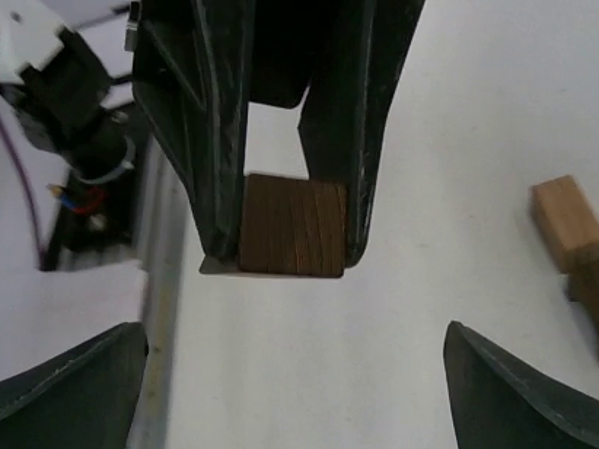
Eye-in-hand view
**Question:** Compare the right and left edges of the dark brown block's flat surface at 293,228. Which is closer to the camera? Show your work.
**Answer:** Normal (right, down, forward): [0.32, -0.17, -0.93]
Result: left

